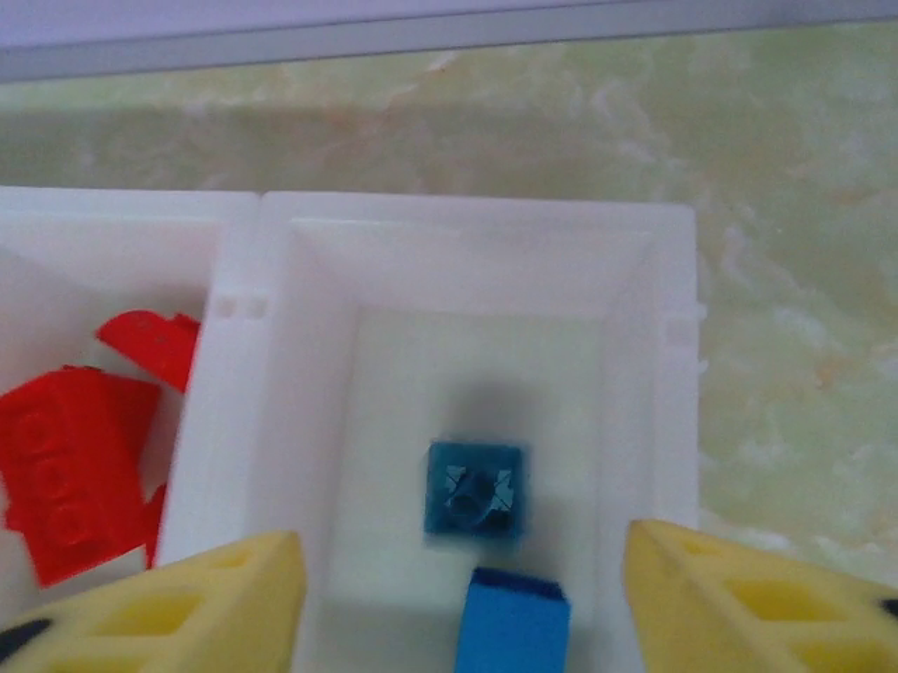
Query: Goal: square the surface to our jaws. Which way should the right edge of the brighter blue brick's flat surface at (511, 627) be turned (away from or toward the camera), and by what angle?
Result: Turn it 5° away from the camera
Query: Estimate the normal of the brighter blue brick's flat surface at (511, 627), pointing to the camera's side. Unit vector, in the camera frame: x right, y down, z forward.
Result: [-0.11, -0.24, -0.96]
